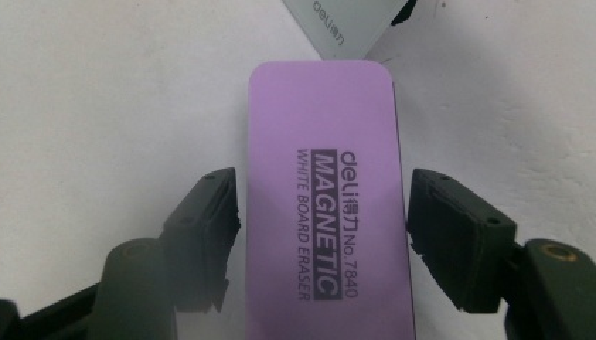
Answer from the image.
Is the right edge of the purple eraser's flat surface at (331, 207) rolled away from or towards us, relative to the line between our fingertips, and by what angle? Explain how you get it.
Normal (right, down, forward): x=-0.01, y=-0.19, z=-0.98
Line between the fingertips: x=1.00, y=0.01, z=0.01
Result: 1 deg towards
